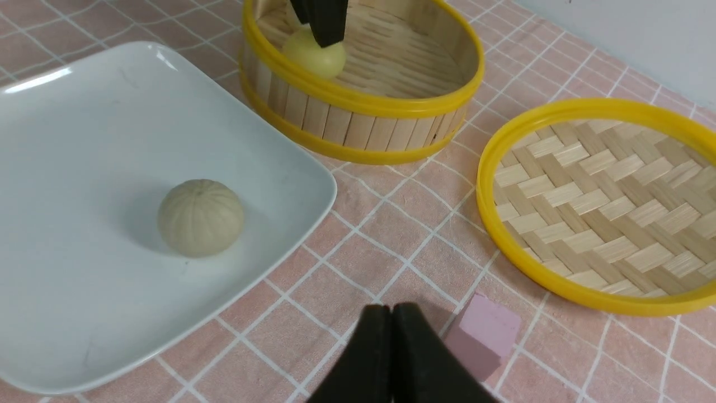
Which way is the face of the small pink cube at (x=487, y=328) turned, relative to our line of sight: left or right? right
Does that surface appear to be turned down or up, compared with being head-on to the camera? up
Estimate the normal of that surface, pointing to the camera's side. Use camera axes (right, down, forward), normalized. x=0.23, y=-0.65, z=-0.72
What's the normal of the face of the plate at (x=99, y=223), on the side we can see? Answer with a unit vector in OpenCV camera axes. x=0.20, y=-0.65, z=-0.74
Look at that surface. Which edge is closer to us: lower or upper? lower
